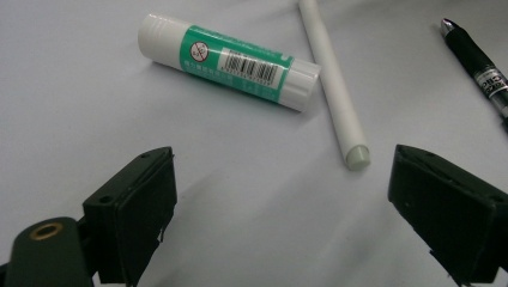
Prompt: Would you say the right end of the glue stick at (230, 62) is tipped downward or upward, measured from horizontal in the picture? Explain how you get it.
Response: Ends: right (312, 92); left (139, 30)
Result: Down

